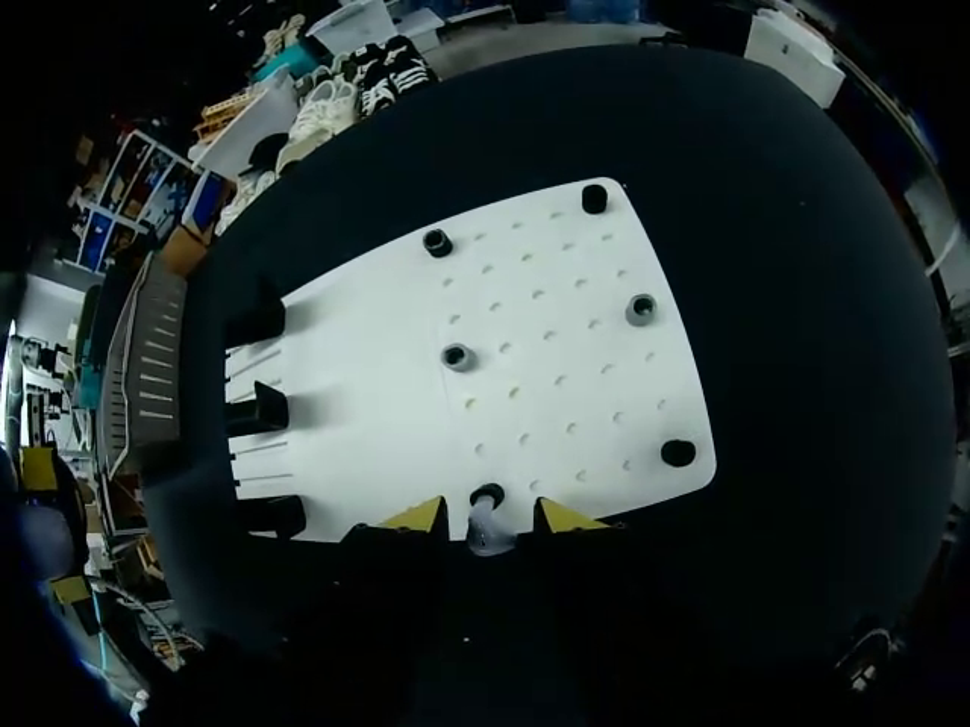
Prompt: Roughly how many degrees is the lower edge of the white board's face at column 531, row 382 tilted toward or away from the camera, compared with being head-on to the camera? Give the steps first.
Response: Normal (right, down, forward): [-0.26, -0.18, -0.95]
Result: toward the camera by 7°

